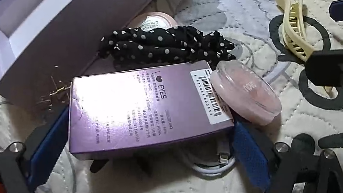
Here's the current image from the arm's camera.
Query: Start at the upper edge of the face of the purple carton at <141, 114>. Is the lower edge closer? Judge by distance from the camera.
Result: Yes.
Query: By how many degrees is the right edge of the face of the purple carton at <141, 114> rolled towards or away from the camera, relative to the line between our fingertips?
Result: Towards by 2 degrees.
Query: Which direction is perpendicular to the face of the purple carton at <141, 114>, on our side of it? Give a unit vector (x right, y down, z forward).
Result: x=0.09, y=-0.49, z=-0.87
